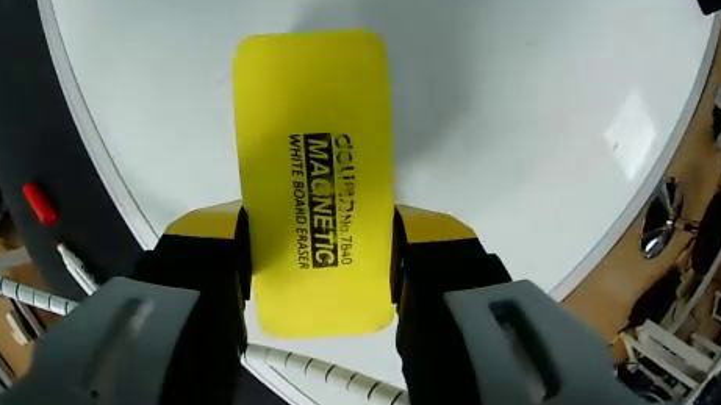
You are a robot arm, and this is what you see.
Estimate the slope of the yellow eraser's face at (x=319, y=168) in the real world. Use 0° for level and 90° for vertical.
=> 9 deg.
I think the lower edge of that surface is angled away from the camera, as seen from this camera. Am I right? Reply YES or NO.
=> YES
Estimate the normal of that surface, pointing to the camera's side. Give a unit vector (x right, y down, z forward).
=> x=0.17, y=0.24, z=-0.96
